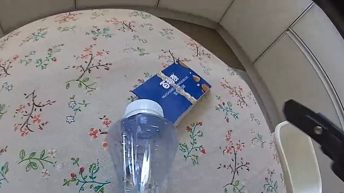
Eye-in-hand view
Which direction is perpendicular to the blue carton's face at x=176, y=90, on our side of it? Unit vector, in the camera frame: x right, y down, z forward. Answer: (0.35, -0.57, -0.74)
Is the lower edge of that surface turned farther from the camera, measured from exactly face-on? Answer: No
